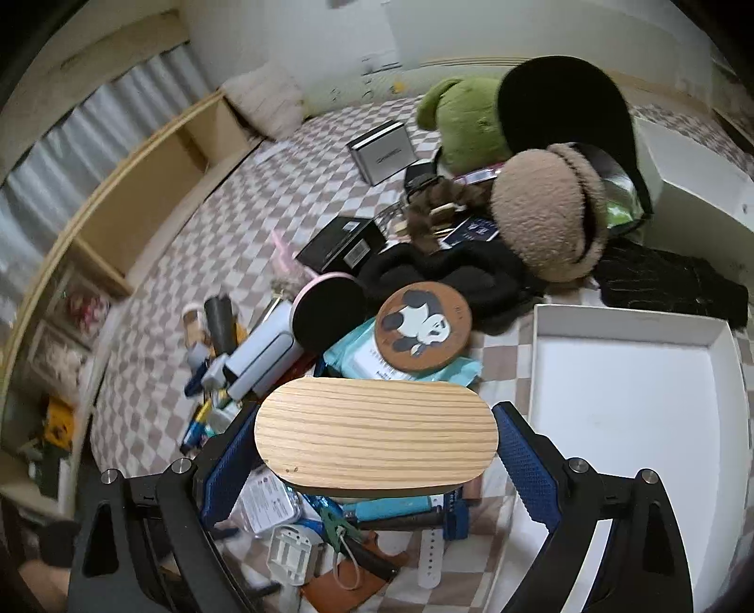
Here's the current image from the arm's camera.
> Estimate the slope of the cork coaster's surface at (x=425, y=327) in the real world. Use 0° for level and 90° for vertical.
6°.
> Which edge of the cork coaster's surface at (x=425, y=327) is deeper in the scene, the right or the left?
The left edge.
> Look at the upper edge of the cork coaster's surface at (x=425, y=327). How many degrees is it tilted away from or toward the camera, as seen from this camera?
Away from the camera by 26°.
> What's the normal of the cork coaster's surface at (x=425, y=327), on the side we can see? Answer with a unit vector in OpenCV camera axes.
(-0.36, -0.49, -0.79)
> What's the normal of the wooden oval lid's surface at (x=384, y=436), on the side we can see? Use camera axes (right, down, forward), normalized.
(0.09, -0.71, -0.70)
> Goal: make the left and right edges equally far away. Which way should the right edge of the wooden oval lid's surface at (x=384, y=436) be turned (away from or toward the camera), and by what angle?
Turn it toward the camera by 7°.
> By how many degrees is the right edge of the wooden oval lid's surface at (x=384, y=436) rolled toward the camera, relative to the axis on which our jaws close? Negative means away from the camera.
-5
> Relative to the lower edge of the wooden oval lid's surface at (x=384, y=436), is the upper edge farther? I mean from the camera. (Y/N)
Y
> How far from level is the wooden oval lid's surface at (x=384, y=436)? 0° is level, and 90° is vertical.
23°.
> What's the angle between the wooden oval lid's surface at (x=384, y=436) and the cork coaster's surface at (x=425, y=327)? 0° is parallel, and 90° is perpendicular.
29°.
